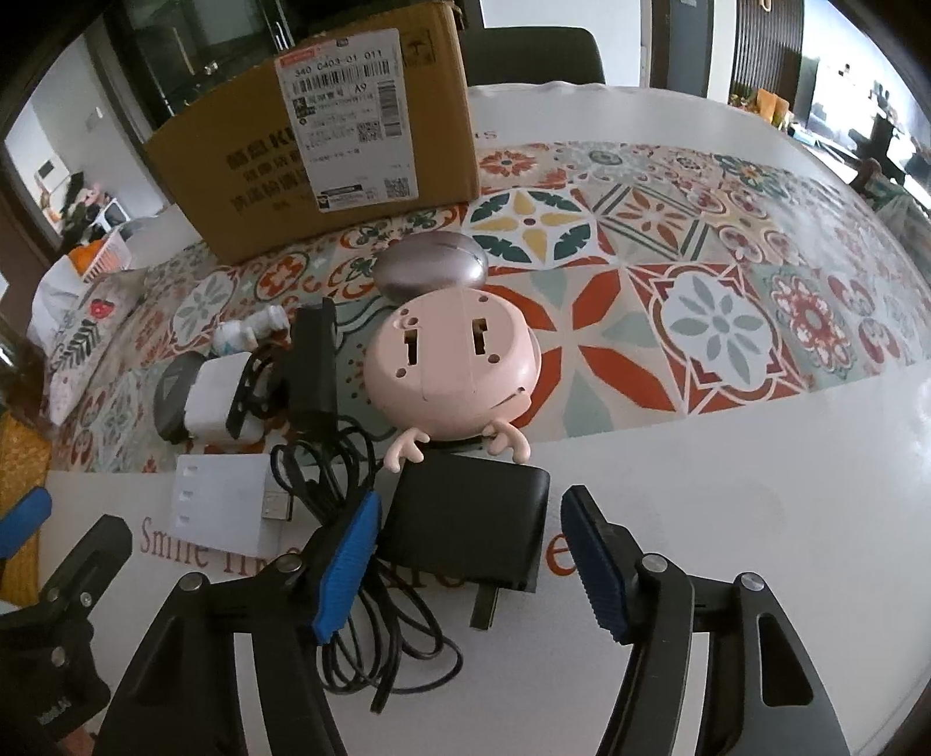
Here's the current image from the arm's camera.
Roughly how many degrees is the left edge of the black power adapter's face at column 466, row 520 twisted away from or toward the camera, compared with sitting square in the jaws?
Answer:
Away by 6 degrees.
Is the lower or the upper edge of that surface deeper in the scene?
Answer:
Upper.
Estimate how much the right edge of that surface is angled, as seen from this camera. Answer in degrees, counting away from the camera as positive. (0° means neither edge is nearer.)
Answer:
-6
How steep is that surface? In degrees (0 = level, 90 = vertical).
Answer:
5 degrees.
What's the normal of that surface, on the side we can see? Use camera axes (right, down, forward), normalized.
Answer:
x=-0.10, y=-0.57, z=-0.82
